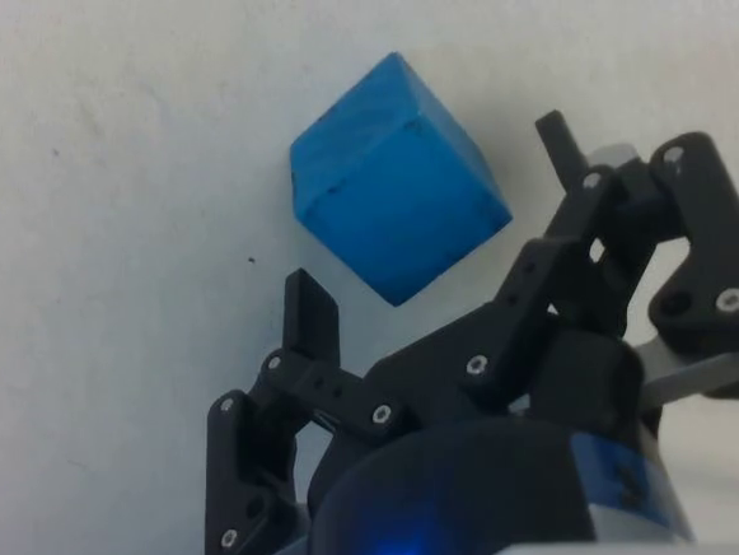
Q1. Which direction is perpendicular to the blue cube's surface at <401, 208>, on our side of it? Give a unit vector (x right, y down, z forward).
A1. [0.13, 0.56, -0.82]

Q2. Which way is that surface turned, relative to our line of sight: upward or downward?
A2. Downward

